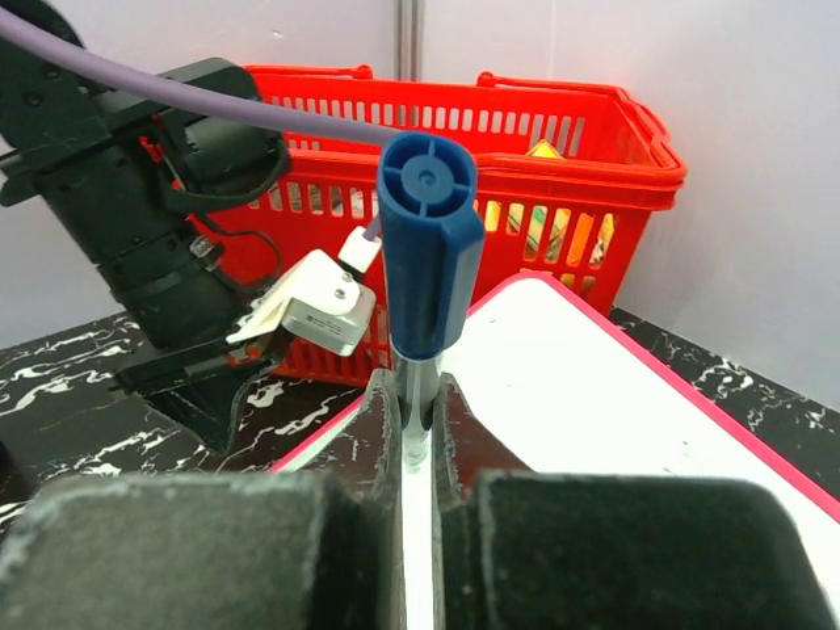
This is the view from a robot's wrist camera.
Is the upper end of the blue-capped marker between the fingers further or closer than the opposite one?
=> closer
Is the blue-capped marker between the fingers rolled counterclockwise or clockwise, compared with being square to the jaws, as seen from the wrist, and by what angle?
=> 3° clockwise
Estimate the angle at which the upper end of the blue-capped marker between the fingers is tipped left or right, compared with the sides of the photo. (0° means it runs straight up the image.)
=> 5° right
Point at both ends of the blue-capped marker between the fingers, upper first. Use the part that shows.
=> (440, 134) and (409, 462)
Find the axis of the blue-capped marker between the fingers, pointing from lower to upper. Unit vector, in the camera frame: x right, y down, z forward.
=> [0.04, -0.49, -0.87]
